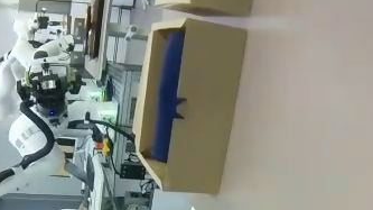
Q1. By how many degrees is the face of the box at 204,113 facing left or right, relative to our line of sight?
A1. 20 degrees right.

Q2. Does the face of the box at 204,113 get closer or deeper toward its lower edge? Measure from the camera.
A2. Deeper.

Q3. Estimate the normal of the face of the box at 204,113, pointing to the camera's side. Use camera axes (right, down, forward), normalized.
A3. x=0.29, y=0.15, z=-0.94

